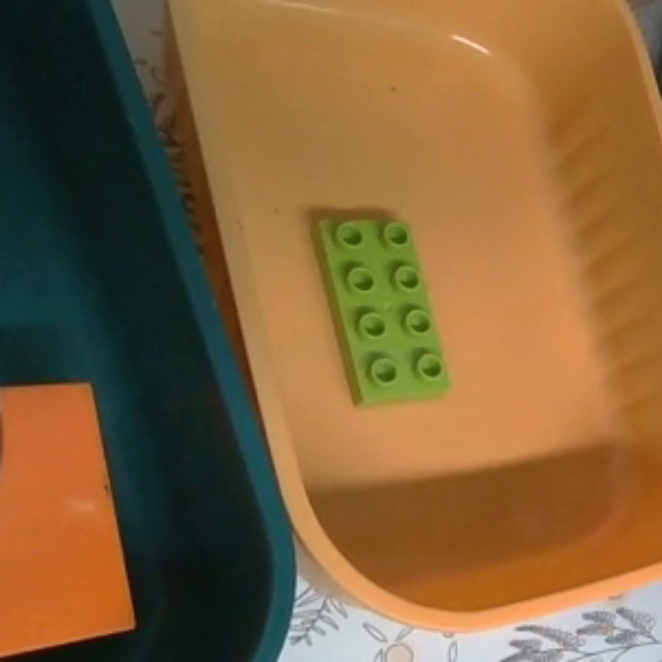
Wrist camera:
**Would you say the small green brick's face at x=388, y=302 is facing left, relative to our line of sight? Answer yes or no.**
No.

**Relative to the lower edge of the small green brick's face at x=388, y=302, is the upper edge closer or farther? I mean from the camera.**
Farther.

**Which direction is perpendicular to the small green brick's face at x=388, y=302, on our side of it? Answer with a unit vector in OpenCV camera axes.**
[0.29, -0.37, -0.88]

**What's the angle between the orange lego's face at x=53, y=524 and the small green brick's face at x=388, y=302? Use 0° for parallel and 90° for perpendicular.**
3 degrees.

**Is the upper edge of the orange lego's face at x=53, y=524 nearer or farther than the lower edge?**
Farther.

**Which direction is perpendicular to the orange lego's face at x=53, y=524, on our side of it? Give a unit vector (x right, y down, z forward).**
[0.26, -0.33, -0.91]

